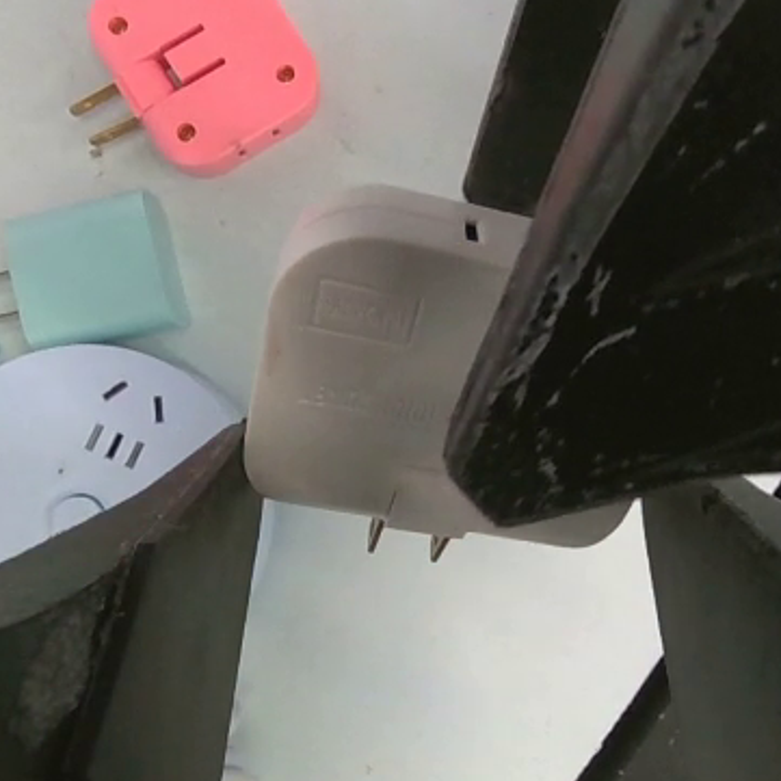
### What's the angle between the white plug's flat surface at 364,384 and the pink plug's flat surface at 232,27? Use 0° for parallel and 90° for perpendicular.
38 degrees.

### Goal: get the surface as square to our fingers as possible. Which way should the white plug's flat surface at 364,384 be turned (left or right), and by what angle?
Turn it 2 degrees left.

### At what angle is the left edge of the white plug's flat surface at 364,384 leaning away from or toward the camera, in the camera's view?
5 degrees away from the camera.

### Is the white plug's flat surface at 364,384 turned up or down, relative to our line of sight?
Down.

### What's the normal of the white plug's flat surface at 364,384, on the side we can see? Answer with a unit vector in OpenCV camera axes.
(-0.04, 0.62, -0.78)

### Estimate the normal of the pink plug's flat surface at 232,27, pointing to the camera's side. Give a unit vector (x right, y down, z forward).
(-0.01, 0.00, -1.00)

